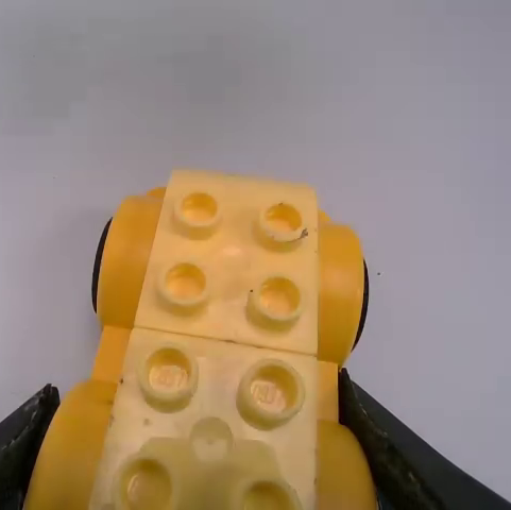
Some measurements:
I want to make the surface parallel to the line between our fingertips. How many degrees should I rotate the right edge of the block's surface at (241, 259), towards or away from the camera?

Turn it towards the camera by 1 deg

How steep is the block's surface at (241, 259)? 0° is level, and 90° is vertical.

4 deg

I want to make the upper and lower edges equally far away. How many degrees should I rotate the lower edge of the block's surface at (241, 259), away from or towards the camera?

Turn it away from the camera by 26 deg

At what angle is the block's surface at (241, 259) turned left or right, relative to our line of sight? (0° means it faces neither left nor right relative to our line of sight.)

Right by 9 deg

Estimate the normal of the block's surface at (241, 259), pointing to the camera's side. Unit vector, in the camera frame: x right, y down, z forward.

[0.18, -0.45, -0.88]

